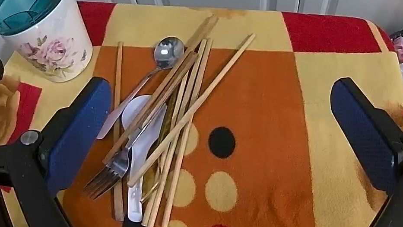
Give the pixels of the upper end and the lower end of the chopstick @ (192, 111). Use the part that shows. (253, 33) and (128, 185)
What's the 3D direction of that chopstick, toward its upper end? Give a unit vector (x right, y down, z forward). x=0.59, y=-0.75, z=0.30
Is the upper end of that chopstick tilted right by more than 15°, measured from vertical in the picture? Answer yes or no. yes
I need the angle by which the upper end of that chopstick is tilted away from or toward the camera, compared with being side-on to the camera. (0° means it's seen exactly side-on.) away from the camera by 19°
